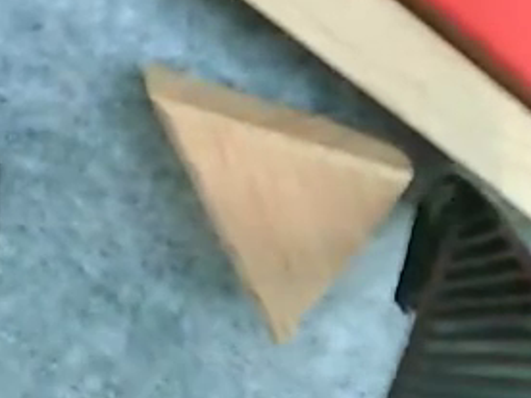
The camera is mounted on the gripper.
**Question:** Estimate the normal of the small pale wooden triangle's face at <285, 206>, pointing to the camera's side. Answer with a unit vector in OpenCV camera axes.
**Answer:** x=0.15, y=0.66, z=-0.73

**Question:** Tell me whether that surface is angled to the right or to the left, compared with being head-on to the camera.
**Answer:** To the right

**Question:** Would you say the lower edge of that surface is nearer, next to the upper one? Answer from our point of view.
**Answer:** Nope

